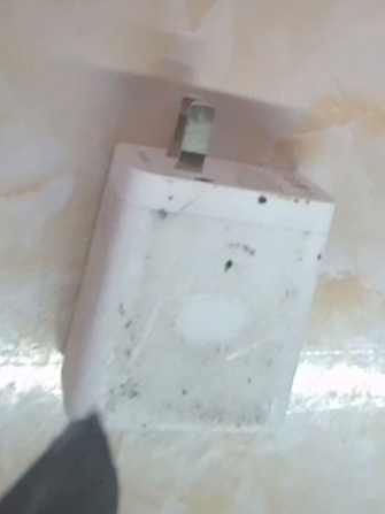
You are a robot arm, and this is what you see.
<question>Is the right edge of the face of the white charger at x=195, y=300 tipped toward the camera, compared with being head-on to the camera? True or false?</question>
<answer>false</answer>
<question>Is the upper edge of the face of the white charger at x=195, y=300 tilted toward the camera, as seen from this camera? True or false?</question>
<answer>true</answer>
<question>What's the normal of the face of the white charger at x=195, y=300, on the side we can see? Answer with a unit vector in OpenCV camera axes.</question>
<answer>x=0.21, y=0.32, z=-0.92</answer>
